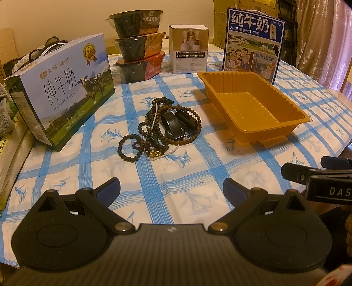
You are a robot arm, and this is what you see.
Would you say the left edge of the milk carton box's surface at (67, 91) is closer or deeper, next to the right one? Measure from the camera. closer
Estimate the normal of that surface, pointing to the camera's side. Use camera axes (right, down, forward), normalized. [0.96, 0.18, -0.21]
